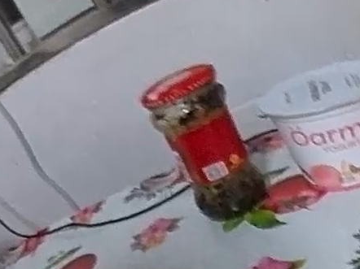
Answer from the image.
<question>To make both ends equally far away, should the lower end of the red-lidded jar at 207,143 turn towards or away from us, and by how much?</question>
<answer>Turn it towards us by 21°.</answer>
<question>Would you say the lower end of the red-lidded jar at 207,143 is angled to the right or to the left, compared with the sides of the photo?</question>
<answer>Right.</answer>
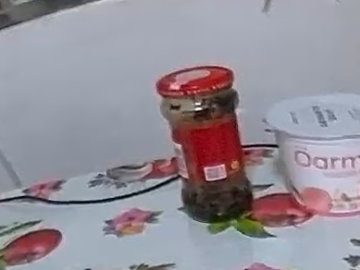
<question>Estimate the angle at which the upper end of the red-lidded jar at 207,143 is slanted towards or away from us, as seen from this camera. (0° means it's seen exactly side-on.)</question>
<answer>Towards by 22°.</answer>
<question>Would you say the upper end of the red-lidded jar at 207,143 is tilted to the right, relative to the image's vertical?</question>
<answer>Nope.</answer>
